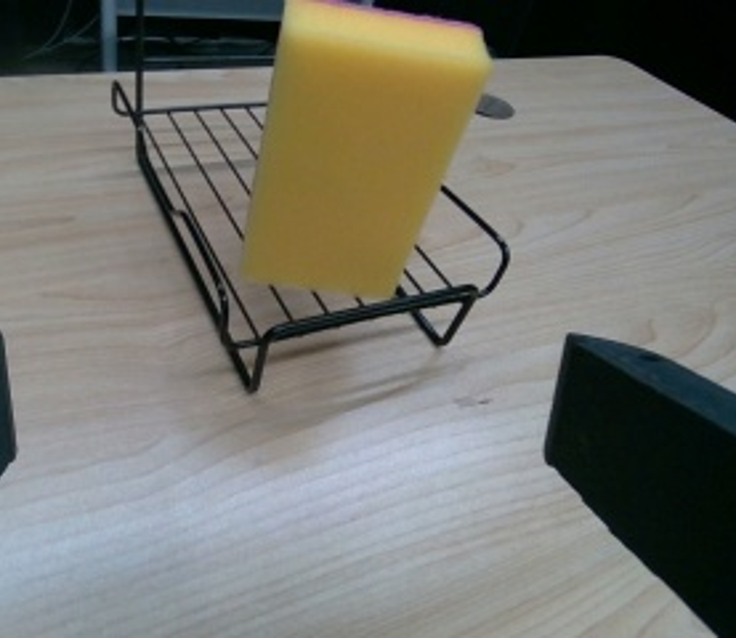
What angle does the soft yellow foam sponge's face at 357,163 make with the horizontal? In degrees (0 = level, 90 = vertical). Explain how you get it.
Normal (right, down, forward): (0.12, 0.70, -0.71)
Up: (0.30, -0.67, -0.68)
Result: 87°.
